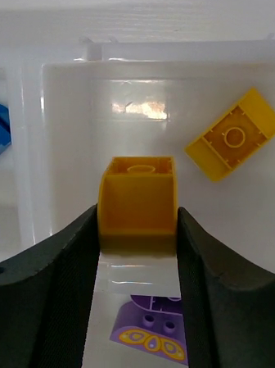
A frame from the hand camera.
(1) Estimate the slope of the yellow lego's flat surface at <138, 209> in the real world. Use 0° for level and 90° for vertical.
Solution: 27 degrees
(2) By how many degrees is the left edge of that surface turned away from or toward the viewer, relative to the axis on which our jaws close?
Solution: 1 degree away
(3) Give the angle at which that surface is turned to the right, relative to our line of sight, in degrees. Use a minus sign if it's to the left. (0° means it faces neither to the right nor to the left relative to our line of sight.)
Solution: -3
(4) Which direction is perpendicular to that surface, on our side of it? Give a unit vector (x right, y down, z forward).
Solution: (-0.06, -0.21, -0.98)
